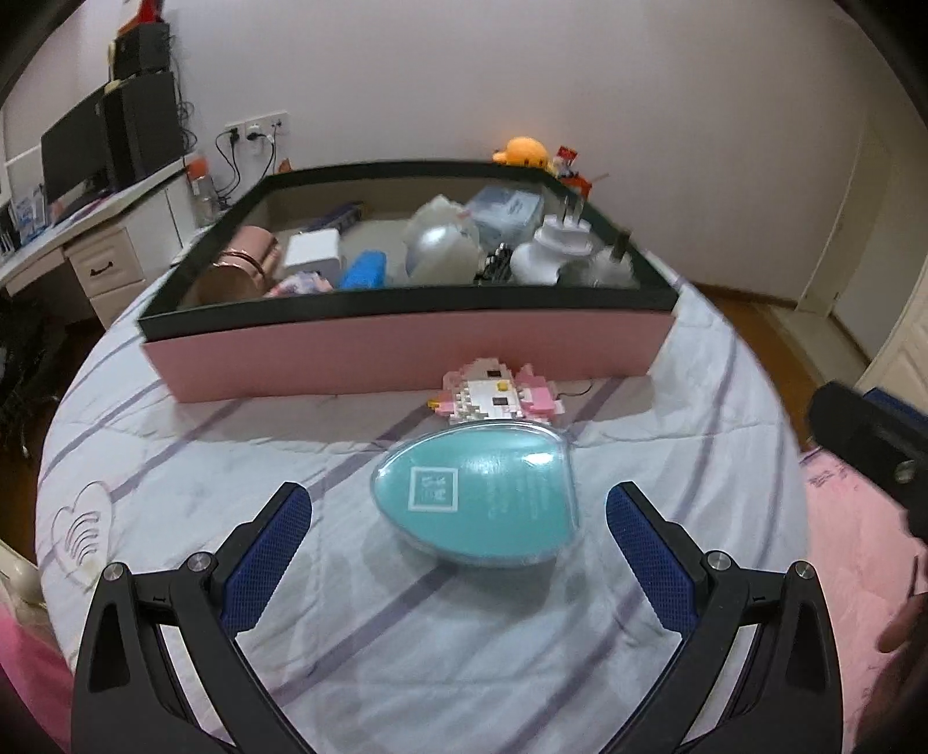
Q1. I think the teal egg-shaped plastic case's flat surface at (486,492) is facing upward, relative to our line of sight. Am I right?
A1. Yes.

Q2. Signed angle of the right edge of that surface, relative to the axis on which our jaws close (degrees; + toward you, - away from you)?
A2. -2

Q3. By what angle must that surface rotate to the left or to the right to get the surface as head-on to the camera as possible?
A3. Turn it 7° to the left.

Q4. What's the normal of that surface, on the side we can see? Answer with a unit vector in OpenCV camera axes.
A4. (0.06, -0.65, -0.76)

